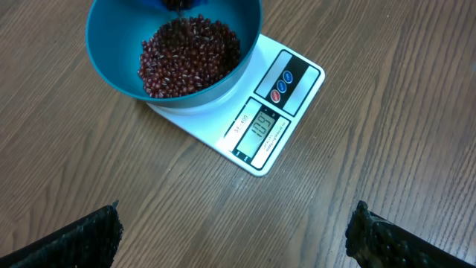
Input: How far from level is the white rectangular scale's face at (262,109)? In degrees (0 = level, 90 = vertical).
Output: 6 deg
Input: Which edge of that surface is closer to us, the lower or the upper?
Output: lower
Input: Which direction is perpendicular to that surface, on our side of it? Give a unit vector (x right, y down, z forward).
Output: x=-0.01, y=-0.20, z=-0.98
